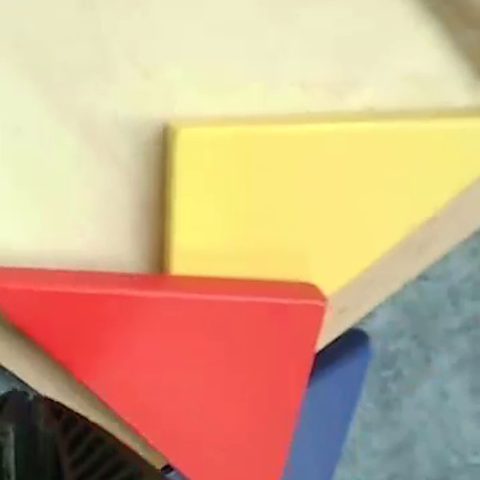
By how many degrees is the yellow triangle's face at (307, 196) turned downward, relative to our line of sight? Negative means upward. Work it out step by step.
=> Normal (right, down, forward): (0.22, 0.36, -0.91)
Result: 18
